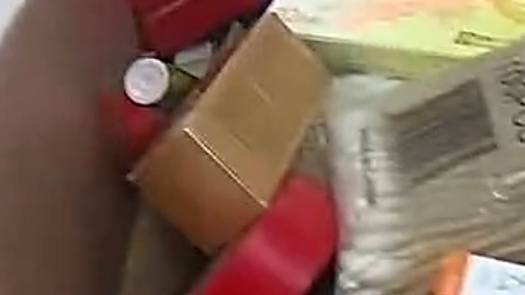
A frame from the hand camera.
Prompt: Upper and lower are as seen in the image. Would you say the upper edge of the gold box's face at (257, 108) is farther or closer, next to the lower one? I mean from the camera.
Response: Farther.

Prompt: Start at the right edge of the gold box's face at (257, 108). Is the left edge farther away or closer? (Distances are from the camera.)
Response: Closer.

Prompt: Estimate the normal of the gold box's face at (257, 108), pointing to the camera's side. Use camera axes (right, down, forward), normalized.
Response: [0.64, -0.56, -0.52]

